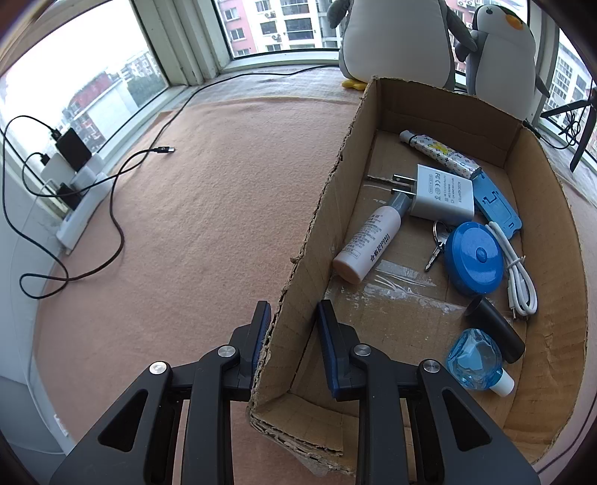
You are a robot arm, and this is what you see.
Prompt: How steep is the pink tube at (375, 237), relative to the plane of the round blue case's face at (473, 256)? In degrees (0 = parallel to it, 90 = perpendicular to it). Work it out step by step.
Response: Ends: upper (405, 194); lower (343, 279)
Axis, lower to upper (right, down, forward): x=0.65, y=-0.66, z=0.38
Other normal: x=-0.09, y=-0.39, z=-0.92
Result: 8°.

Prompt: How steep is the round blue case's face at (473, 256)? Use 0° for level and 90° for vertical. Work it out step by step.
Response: Normal (right, down, forward): x=-0.09, y=-0.39, z=-0.92
Up: x=-0.14, y=-0.49, z=-0.86
Result: 7°.

